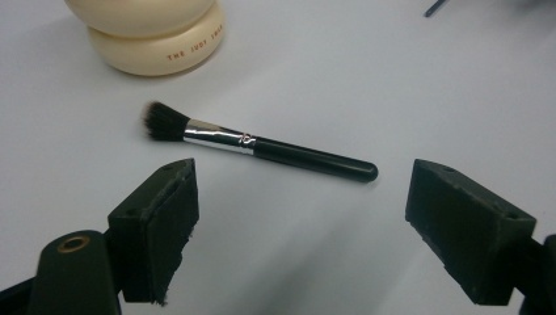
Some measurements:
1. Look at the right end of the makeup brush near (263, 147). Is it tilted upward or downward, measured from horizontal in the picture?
down
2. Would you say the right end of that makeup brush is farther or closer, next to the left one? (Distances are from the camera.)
closer
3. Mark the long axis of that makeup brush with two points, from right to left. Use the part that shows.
(377, 175) and (144, 119)
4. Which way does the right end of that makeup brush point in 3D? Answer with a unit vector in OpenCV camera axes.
(0.96, 0.24, -0.12)
